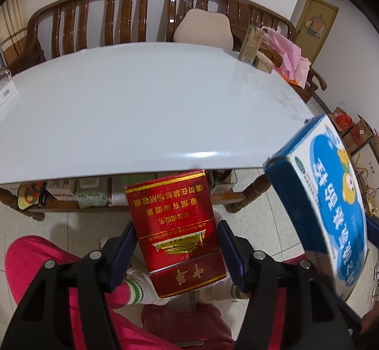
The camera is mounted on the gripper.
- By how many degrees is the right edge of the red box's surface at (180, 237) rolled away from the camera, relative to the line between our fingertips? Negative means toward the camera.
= 7
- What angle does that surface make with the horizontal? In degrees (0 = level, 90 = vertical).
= 21°
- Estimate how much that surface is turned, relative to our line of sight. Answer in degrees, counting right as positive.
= 9
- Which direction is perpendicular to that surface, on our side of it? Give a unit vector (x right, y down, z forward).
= (0.20, -0.12, -0.97)
